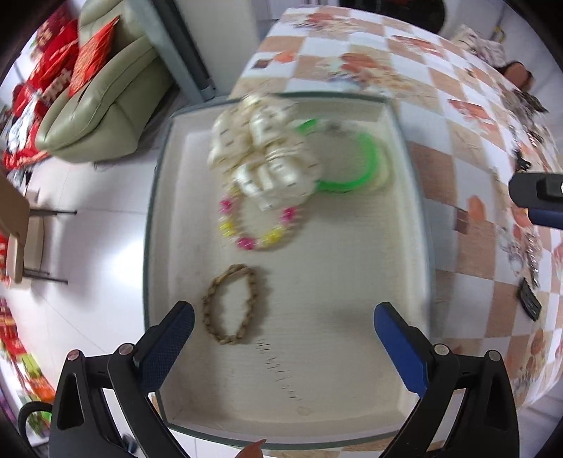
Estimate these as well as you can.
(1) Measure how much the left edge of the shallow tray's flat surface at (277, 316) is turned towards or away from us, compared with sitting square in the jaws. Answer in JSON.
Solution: {"direction": "away", "degrees": 5}
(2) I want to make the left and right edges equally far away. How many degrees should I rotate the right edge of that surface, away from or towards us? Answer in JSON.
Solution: {"turn": "away", "degrees": 6}
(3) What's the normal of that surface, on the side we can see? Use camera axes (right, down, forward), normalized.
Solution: [-0.08, -0.23, -0.97]
